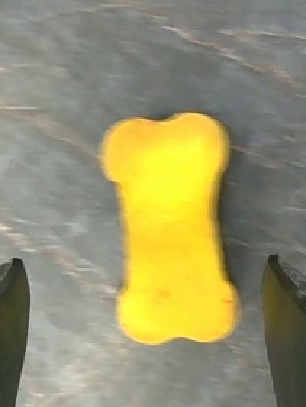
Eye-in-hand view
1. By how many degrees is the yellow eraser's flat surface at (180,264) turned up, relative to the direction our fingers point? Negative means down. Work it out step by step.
Normal (right, down, forward): x=-0.04, y=0.22, z=-0.98
Fingers: x=0.00, y=-0.77, z=0.63
Result: 38
